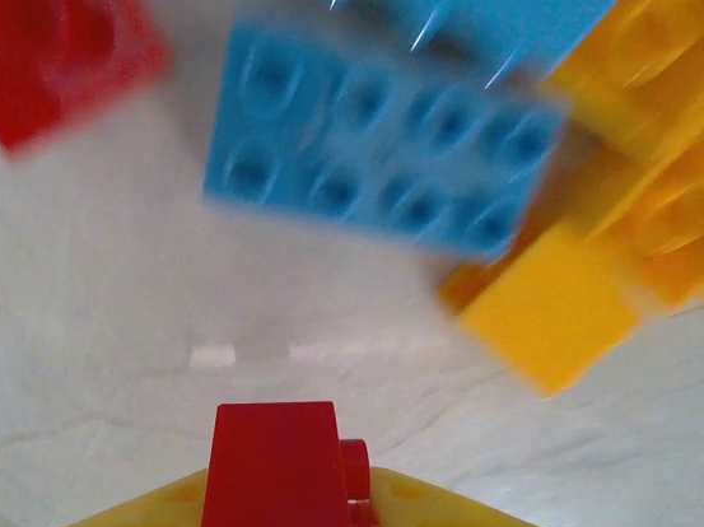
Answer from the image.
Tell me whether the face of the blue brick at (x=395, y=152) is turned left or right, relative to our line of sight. Right.
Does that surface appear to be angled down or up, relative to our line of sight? Down.
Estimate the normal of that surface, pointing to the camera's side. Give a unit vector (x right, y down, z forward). x=0.21, y=0.38, z=-0.90
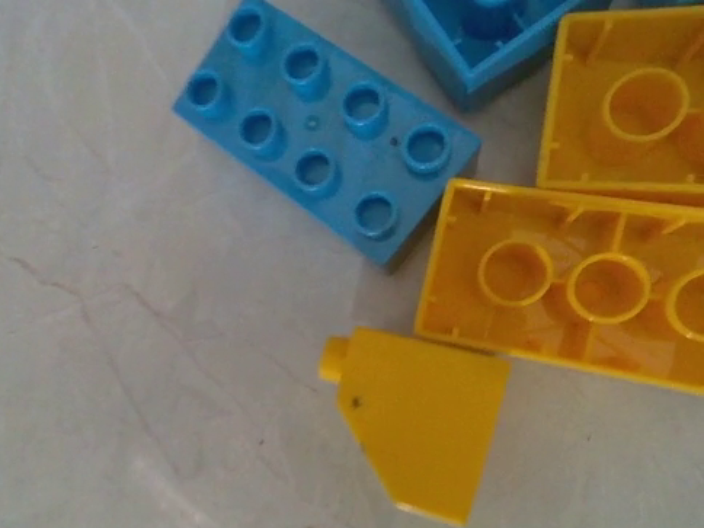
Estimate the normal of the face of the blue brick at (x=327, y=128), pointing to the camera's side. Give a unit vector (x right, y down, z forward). x=-0.11, y=-0.07, z=-0.99
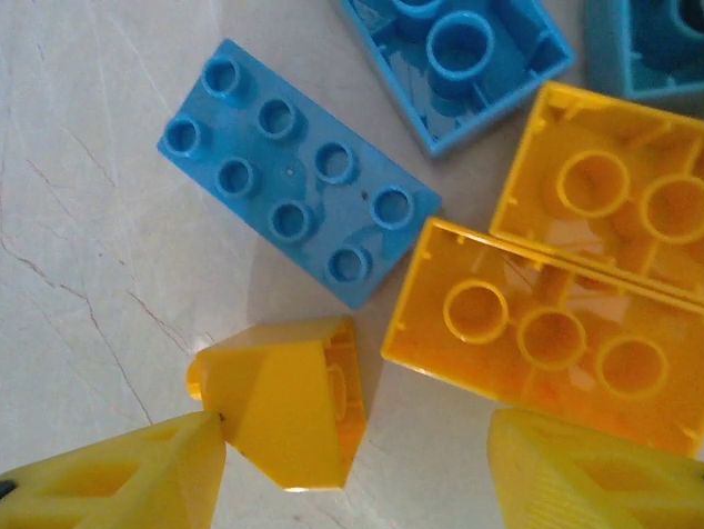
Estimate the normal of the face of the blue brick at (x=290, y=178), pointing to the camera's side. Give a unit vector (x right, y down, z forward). x=-0.15, y=0.08, z=-0.99
